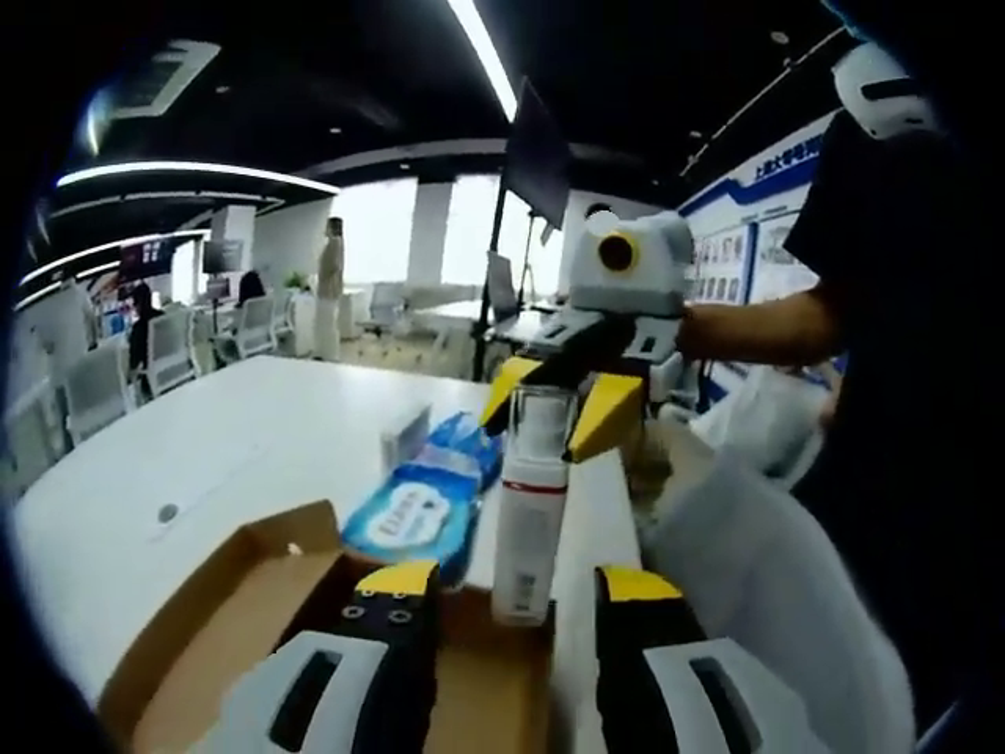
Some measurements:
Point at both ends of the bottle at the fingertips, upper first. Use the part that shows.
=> x=544, y=386 and x=516, y=625
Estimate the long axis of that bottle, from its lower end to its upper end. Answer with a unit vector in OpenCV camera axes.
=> (0.10, -0.99, 0.03)
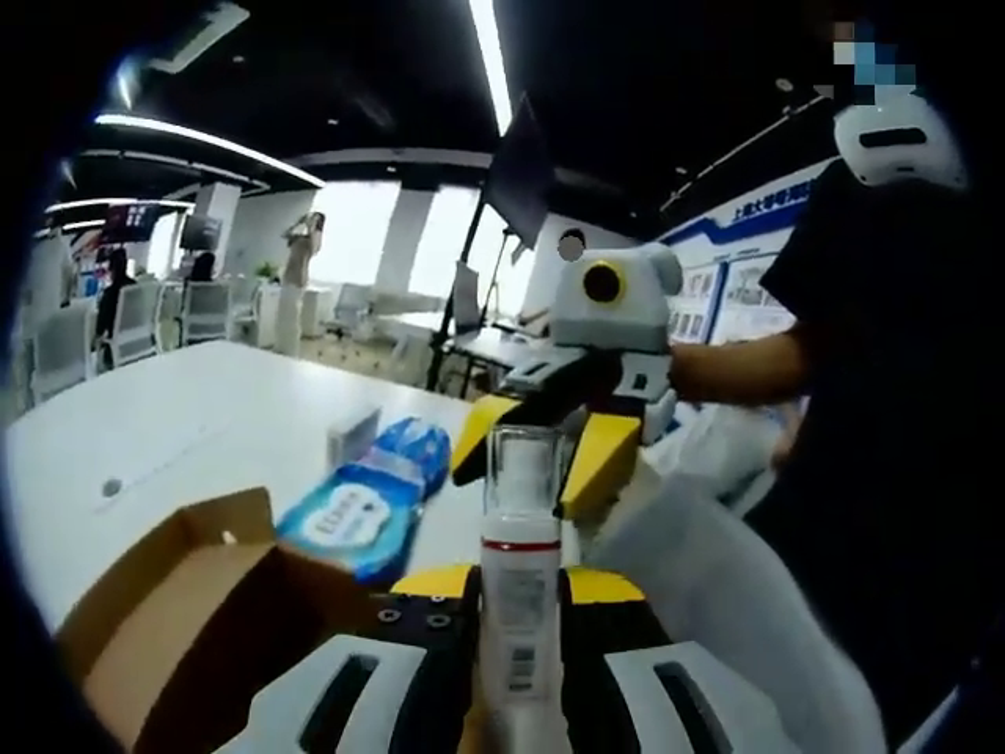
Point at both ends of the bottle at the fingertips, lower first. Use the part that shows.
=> x=522, y=709 and x=519, y=426
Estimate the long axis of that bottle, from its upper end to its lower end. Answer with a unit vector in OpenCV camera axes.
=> (-0.02, 0.87, -0.49)
